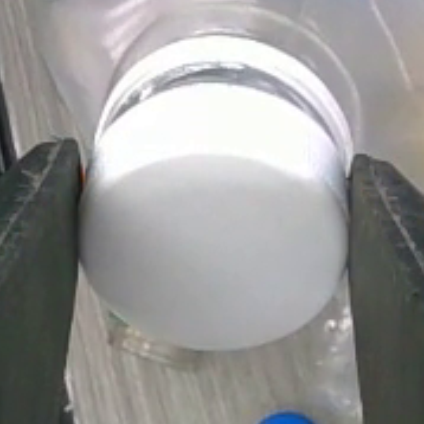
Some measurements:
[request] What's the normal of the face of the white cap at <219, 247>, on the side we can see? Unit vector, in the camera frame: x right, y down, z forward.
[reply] (-0.03, 0.52, -0.85)
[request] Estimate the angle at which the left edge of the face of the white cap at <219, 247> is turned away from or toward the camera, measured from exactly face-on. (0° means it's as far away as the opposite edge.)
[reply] away from the camera by 2°
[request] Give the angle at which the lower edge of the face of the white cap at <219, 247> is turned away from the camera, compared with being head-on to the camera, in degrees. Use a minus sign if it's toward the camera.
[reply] 34
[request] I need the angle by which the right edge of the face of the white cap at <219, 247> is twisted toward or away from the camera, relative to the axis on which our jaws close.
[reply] toward the camera by 1°
